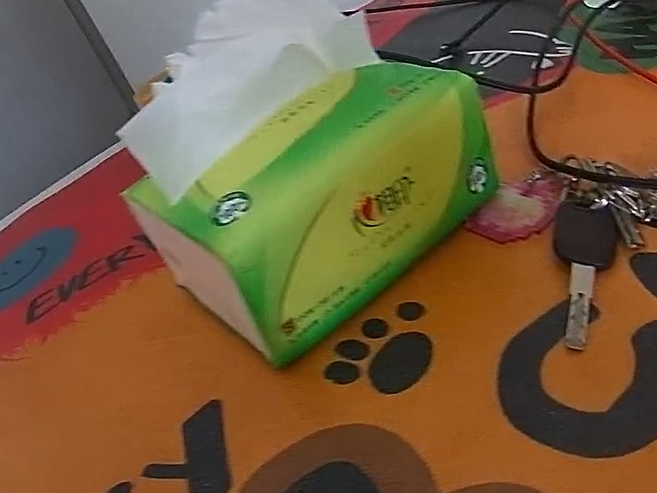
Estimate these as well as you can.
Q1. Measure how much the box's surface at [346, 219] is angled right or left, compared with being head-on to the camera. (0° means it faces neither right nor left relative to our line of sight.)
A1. Right by 38 deg

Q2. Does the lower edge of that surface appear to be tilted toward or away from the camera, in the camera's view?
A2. Away

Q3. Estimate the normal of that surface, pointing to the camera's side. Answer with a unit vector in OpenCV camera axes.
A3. x=0.58, y=0.29, z=-0.76

